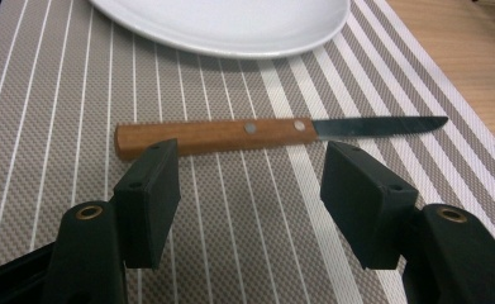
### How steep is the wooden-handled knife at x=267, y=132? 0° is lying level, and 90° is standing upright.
3°

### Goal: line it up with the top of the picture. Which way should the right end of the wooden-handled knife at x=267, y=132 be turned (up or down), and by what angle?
turn it 2° down

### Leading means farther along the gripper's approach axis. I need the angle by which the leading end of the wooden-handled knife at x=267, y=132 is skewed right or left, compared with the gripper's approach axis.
73° right

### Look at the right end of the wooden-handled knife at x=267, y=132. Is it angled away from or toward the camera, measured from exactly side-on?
away

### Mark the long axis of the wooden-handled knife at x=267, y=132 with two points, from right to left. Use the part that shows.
x=447, y=124 and x=114, y=138

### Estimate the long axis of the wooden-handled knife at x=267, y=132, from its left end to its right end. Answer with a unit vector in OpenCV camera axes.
[0.93, -0.06, 0.36]

